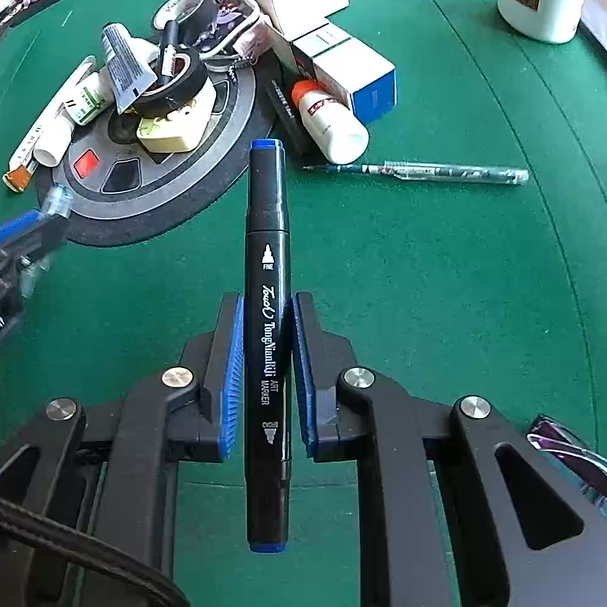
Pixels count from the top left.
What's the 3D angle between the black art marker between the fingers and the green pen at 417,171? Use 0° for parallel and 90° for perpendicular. 81 deg
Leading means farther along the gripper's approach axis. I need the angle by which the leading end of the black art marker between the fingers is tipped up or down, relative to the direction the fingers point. 56 deg up
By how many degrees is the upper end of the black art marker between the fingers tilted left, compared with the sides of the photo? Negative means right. 0
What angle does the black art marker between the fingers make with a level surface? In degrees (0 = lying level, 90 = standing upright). 8 deg
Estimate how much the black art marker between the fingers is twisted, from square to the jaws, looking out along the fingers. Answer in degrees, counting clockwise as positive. 0
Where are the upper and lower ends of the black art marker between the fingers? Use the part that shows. 267,139 and 267,553
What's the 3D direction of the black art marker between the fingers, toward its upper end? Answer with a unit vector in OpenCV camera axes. x=-0.02, y=-0.99, z=0.11
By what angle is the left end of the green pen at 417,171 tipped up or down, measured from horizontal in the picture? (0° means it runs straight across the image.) 3 deg up
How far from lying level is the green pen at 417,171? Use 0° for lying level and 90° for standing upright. 0 deg
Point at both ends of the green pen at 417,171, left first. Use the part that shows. 303,167 and 529,178
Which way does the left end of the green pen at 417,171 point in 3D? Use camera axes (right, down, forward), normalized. x=-0.97, y=-0.11, z=0.20
